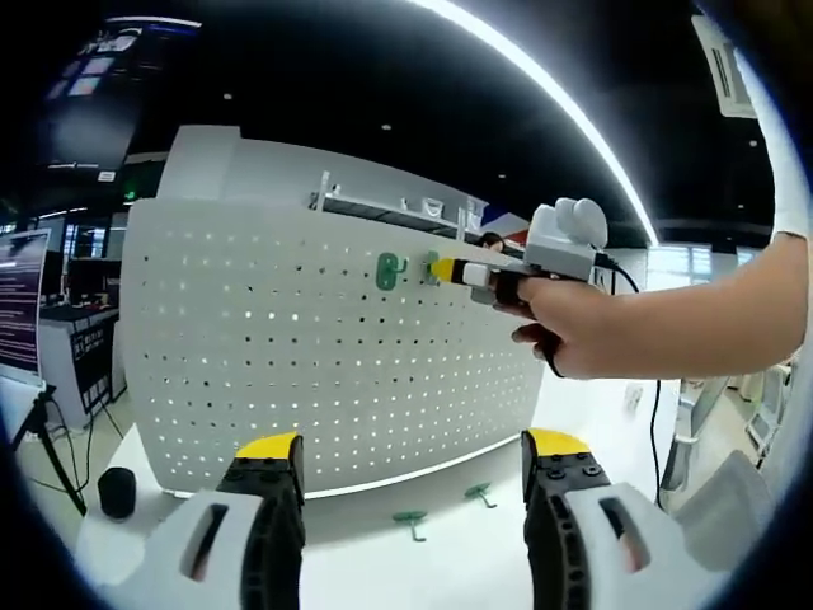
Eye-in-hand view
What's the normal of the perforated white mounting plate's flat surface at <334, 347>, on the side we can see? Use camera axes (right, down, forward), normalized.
x=0.50, y=0.10, z=-0.86
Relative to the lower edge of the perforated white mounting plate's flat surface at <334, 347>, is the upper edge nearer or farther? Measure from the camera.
Nearer
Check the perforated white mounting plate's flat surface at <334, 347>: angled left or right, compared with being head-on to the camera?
Right
